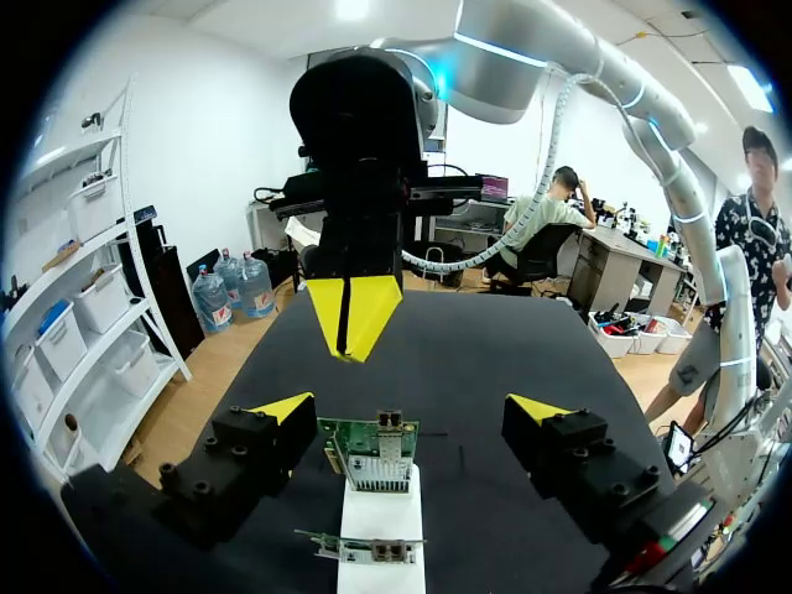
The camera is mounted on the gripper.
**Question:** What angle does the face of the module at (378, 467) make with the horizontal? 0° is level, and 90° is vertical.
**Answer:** 88°.

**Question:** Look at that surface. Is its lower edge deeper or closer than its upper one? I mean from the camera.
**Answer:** Deeper.

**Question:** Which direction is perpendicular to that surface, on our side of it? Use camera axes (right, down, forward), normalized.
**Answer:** [0.00, 0.46, -0.89]

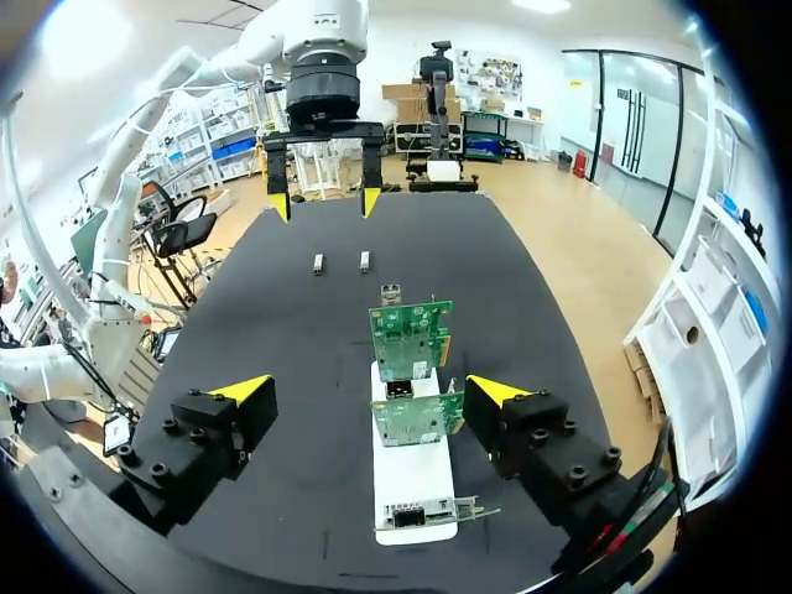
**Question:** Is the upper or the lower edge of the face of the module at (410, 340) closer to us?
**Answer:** Upper.

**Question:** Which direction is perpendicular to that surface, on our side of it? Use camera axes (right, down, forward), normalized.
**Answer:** [0.08, 0.69, -0.72]

